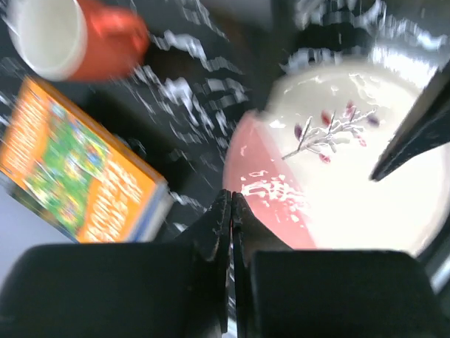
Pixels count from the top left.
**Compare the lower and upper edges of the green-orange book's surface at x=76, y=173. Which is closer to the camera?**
upper

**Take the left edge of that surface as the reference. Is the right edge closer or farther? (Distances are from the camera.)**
closer

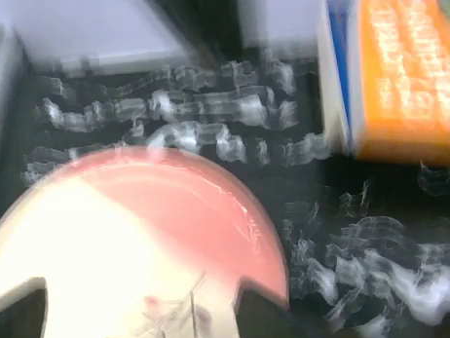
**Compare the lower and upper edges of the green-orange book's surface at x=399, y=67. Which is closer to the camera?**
lower

